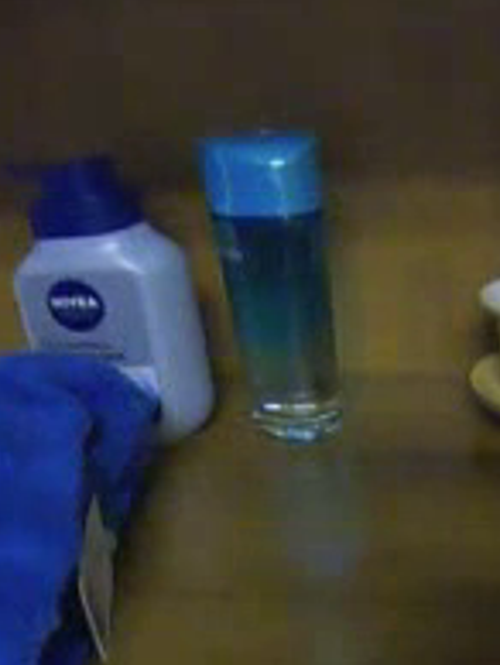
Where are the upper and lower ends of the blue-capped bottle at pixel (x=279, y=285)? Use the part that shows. (x=250, y=134) and (x=307, y=442)
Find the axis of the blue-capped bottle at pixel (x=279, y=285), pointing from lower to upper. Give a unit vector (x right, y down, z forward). x=-0.15, y=-0.89, z=-0.42
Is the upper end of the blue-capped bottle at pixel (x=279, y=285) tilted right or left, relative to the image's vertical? Left.
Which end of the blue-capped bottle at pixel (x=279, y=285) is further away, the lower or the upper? Lower.
